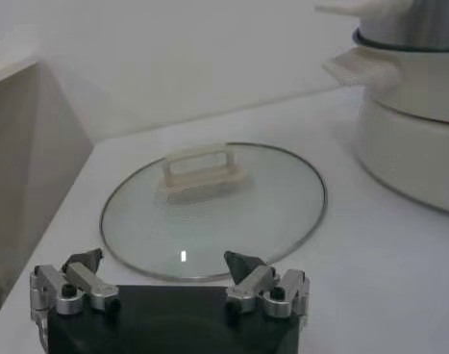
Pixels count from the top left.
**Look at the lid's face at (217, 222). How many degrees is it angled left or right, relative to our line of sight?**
10° left

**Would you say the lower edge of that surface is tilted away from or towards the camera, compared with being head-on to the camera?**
towards

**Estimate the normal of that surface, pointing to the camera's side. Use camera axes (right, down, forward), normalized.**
(-0.12, -0.84, -0.53)

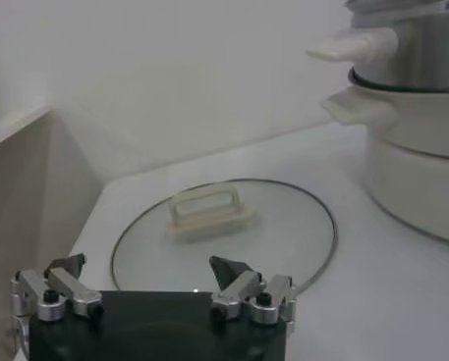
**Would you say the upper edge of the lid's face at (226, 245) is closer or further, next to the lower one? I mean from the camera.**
further

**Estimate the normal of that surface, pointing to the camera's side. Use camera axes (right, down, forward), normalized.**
(-0.19, -0.87, -0.46)

